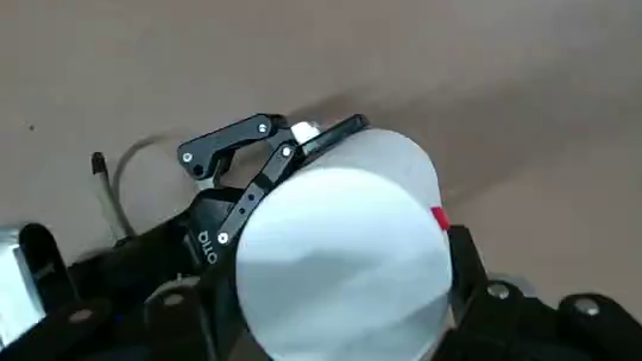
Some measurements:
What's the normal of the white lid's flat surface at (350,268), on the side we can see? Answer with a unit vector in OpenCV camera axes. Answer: x=-0.20, y=0.27, z=-0.94
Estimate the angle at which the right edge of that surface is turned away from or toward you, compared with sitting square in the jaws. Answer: 4° toward
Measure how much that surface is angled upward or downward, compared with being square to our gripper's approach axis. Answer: 3° up
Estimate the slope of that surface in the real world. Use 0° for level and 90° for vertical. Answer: 5°
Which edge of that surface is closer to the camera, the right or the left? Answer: Right
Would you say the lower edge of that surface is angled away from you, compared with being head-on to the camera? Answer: Yep
